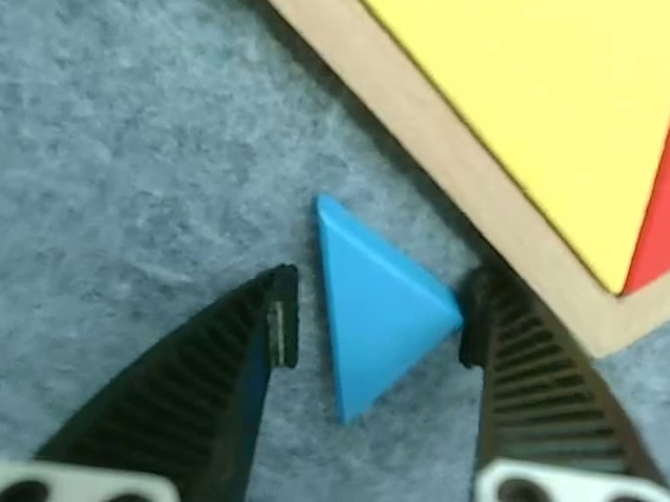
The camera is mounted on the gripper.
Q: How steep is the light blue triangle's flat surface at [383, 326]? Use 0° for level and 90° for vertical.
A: 1 degree
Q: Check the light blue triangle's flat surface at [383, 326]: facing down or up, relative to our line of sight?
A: Down
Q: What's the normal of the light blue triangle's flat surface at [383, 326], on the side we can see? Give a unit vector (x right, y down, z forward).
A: (-0.02, 0.48, -0.88)
